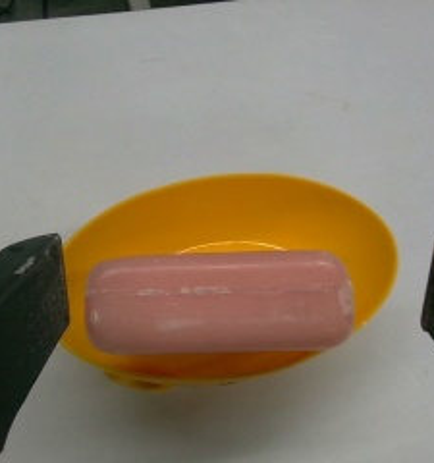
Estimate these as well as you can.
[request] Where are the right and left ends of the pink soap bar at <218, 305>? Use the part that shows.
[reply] <353, 298> and <85, 311>
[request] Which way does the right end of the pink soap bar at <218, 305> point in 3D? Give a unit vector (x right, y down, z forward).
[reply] [1.00, -0.04, 0.05]
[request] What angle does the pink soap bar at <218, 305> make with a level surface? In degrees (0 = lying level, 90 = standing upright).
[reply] 4°
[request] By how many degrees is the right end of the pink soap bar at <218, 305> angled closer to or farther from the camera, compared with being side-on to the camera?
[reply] farther by 3°
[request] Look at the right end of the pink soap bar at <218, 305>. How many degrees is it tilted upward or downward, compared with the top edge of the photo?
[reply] up by 3°
